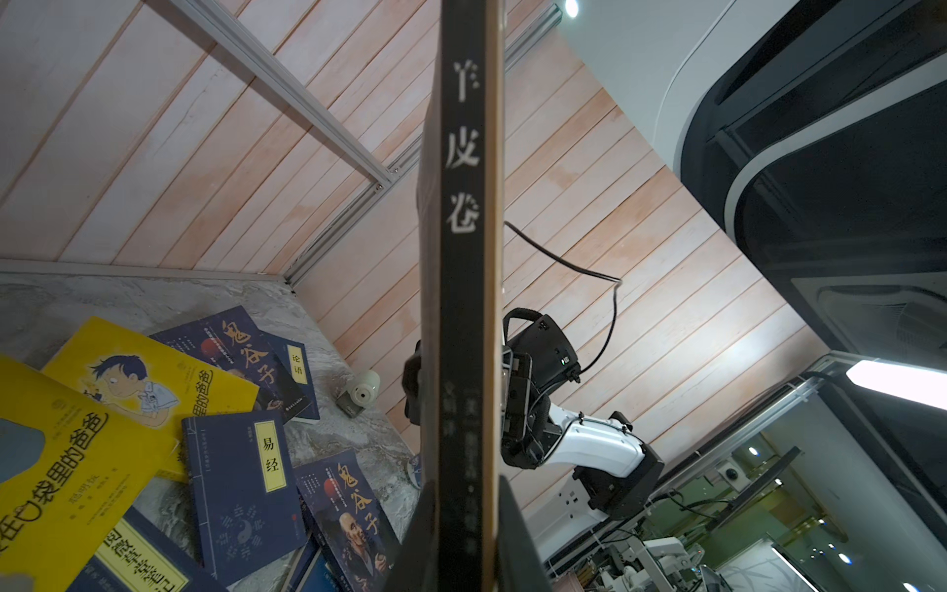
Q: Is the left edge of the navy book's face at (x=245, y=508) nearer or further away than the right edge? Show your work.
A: Normal (right, down, forward): [0.84, -0.51, -0.20]
Result: nearer
